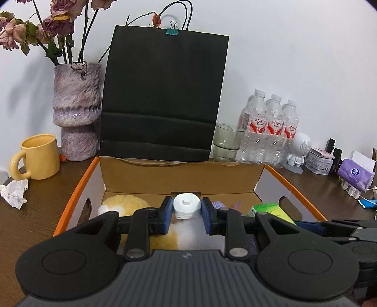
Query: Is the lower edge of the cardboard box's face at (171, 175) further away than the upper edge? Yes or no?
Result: Yes.
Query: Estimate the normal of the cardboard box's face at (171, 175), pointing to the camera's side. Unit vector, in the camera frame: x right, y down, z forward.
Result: (0.19, 0.39, -0.90)
